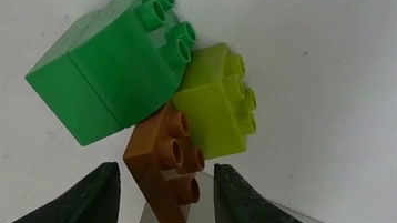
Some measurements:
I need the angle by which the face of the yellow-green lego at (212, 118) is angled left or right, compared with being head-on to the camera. 4 degrees left
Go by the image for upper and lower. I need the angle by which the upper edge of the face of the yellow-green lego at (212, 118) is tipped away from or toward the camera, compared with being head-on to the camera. 32 degrees toward
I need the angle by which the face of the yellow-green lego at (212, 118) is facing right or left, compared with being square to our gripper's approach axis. 7 degrees left
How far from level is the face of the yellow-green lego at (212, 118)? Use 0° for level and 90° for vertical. 4 degrees
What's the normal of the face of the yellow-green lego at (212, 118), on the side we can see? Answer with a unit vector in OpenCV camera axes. [-0.08, 0.51, -0.85]
